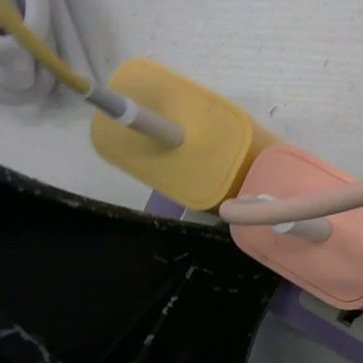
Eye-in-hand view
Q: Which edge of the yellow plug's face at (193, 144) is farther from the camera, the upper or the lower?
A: the upper edge
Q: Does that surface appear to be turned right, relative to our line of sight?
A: no
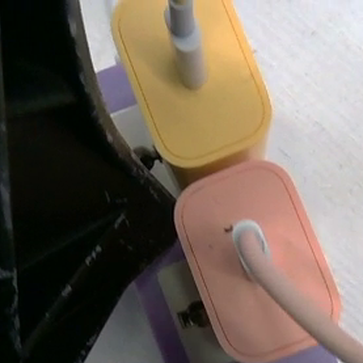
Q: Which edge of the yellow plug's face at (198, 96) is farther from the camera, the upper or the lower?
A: the upper edge
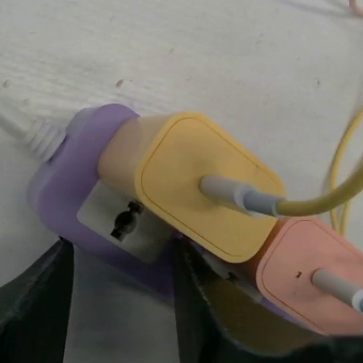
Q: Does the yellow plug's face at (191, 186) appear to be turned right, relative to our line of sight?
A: yes
